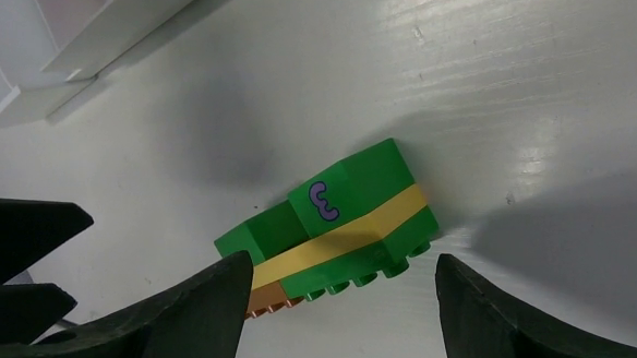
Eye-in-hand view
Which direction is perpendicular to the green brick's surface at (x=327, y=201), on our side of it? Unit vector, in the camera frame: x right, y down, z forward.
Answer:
x=-0.65, y=0.24, z=-0.72
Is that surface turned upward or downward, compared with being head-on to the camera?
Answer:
downward
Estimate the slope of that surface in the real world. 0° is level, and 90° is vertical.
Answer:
5 deg
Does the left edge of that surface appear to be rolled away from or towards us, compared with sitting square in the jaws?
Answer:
away from us
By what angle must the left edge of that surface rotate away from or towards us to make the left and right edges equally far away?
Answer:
turn it towards us by 42 deg
